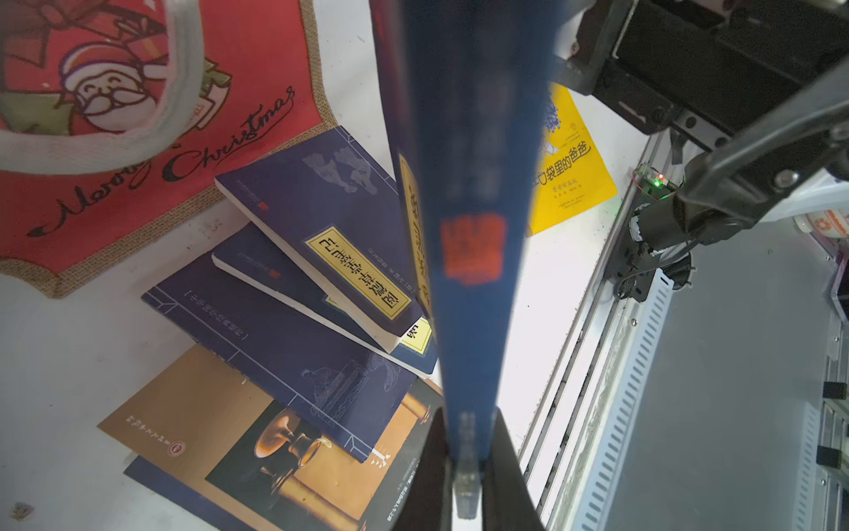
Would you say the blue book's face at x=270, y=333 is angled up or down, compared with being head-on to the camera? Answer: Up
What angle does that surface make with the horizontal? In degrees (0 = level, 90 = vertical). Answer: 6 deg
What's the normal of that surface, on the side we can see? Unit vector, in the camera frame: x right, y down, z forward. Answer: [0.33, -0.35, -0.87]
